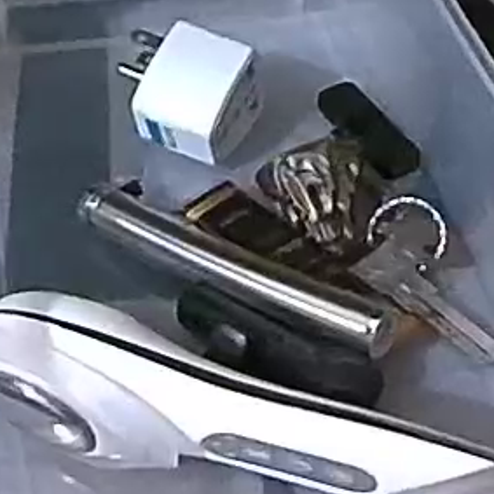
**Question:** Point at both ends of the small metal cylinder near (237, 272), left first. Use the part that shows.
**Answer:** (81, 198) and (396, 335)

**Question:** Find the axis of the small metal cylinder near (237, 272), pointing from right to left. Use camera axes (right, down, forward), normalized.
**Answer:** (-0.78, -0.34, 0.53)

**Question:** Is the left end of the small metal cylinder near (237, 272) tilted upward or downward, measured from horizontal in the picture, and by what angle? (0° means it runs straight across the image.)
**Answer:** 24 degrees up

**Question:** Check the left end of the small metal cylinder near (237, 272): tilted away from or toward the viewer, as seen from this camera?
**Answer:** away

